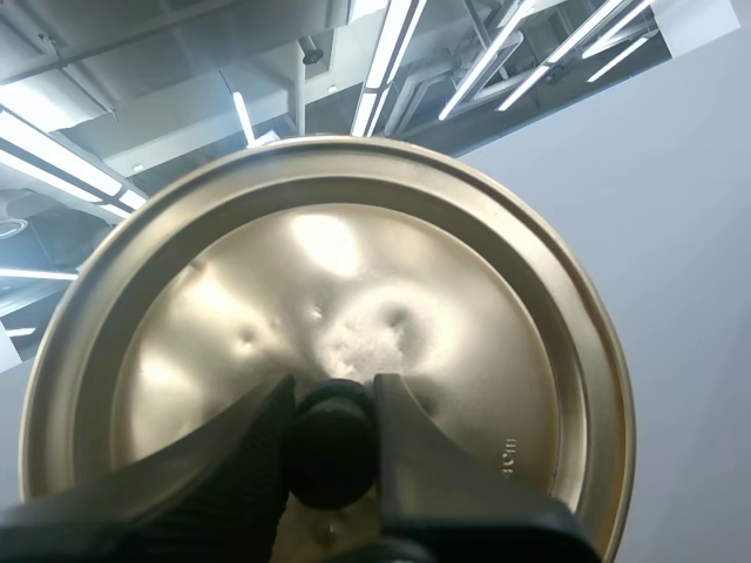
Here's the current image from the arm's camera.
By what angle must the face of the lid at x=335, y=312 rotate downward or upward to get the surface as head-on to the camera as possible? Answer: Turn it down by 3 deg.
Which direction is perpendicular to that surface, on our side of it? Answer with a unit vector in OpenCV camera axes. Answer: [0.03, -0.12, -0.99]
